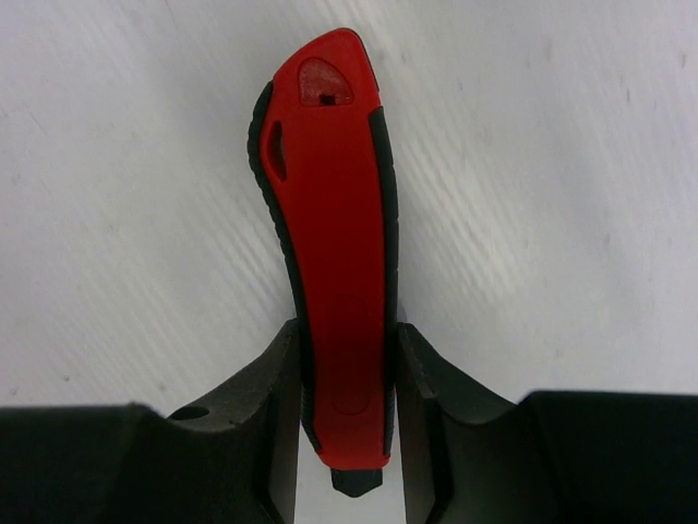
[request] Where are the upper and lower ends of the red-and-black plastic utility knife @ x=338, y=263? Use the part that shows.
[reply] x=316, y=30 and x=360, y=494
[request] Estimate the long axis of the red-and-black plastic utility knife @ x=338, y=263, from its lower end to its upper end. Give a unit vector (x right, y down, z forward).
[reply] (-0.08, -0.96, -0.28)
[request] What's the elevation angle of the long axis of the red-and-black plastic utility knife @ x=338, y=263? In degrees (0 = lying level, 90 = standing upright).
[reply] 0 degrees
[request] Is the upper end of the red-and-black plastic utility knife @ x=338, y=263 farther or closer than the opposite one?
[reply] closer
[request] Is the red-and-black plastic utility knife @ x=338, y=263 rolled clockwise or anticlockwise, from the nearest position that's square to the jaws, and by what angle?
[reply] 5 degrees anticlockwise
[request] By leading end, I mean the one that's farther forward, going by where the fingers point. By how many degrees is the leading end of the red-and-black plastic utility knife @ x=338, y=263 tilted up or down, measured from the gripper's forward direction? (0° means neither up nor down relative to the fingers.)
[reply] 59 degrees up
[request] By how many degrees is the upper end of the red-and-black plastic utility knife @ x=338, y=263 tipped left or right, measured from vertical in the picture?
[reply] 5 degrees left
